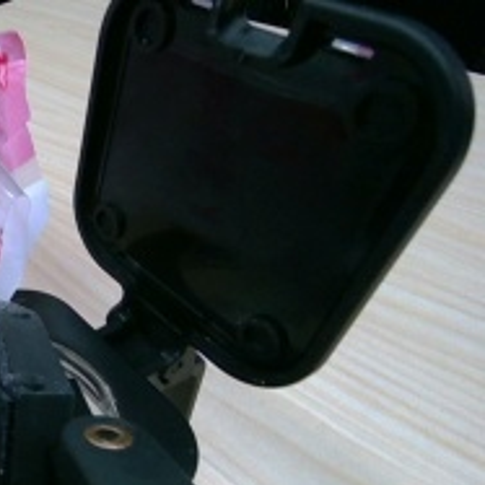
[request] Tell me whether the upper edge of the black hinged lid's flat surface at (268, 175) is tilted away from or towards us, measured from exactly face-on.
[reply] Towards
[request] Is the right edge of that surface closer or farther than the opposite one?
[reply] Closer
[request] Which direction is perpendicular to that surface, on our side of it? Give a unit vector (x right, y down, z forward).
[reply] x=-0.63, y=0.27, z=-0.72
